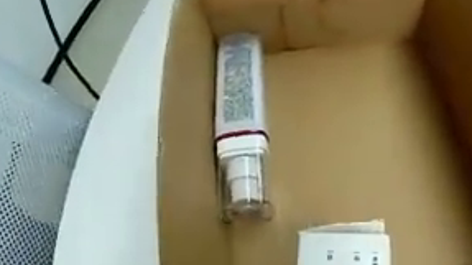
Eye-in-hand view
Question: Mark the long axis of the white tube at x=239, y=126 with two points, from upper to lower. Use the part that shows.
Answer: x=238, y=34 and x=246, y=219

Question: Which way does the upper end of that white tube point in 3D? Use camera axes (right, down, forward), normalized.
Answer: (-0.05, -0.89, 0.45)

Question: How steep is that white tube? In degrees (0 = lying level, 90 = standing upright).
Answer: 6 deg

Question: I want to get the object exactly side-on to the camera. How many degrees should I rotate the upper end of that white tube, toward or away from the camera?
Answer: Turn it 30 deg toward the camera

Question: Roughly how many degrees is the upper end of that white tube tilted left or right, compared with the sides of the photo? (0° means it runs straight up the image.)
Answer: 3 deg left

